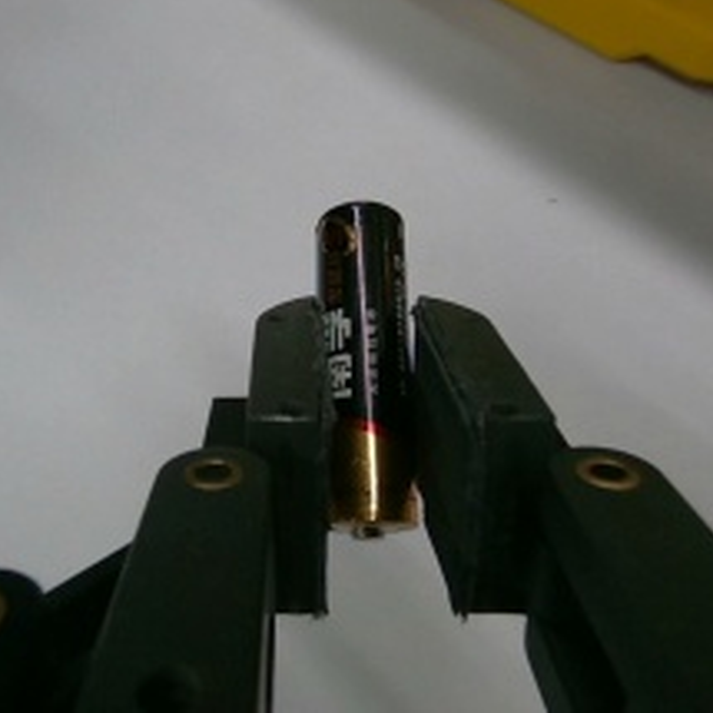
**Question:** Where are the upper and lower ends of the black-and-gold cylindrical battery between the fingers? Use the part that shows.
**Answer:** (356, 203) and (378, 535)

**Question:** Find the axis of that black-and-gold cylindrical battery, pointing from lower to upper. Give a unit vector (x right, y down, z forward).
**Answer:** [-0.06, -0.98, 0.18]

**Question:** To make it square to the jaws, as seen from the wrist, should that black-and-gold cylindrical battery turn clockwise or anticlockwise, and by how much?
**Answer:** Turn it 3° clockwise.

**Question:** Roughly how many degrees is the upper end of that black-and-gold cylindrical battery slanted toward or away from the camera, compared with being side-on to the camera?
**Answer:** 10° away.

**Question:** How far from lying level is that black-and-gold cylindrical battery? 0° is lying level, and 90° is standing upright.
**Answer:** 17°.

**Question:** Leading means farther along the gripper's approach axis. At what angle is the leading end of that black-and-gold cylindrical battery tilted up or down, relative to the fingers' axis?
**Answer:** 58° up.

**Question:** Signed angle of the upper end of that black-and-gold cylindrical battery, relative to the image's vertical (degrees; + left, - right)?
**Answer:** 4

